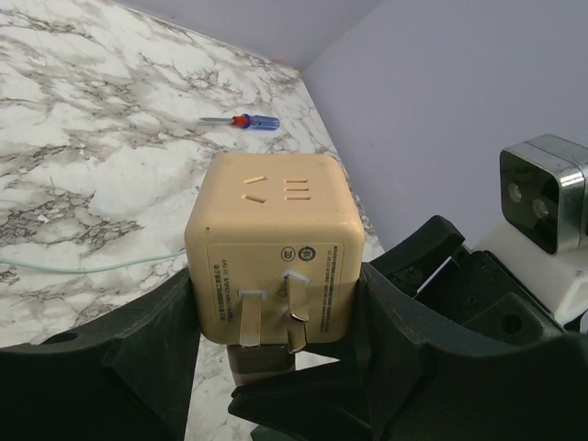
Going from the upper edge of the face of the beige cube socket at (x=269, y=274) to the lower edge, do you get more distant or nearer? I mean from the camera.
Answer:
more distant
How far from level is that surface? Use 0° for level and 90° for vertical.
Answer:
70°
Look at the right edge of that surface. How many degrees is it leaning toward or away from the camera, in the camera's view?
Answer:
1° away
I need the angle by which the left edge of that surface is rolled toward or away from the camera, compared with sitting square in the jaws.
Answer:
4° toward
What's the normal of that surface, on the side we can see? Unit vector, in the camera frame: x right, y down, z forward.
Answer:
(0.07, 0.49, -0.87)
